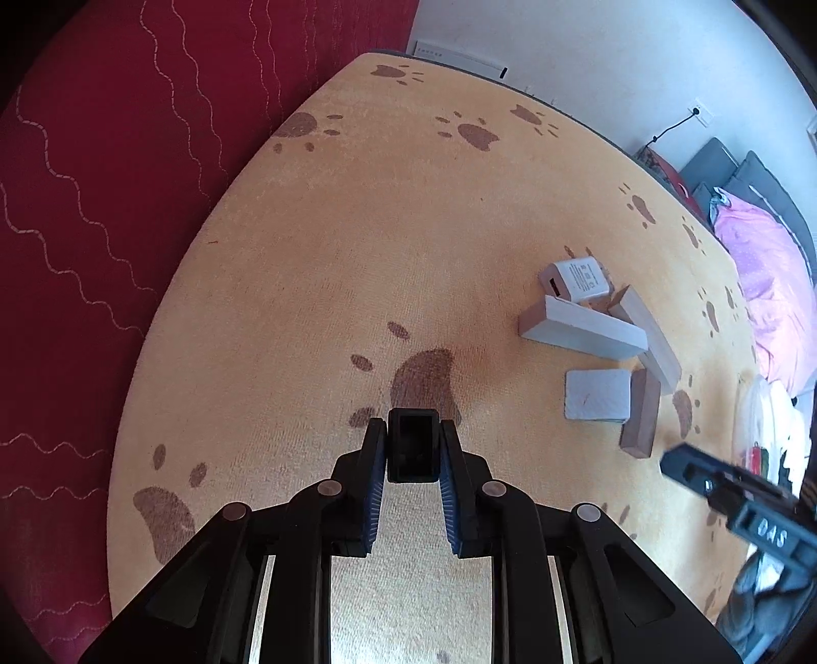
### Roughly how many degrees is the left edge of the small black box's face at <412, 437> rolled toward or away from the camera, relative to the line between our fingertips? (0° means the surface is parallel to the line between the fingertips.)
9° toward

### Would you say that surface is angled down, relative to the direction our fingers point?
nope

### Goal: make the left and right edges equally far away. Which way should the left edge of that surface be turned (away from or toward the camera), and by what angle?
turn it 10° away from the camera

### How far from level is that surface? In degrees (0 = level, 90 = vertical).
2°

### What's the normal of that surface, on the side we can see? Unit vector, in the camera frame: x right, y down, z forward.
[0.17, -0.31, -0.94]

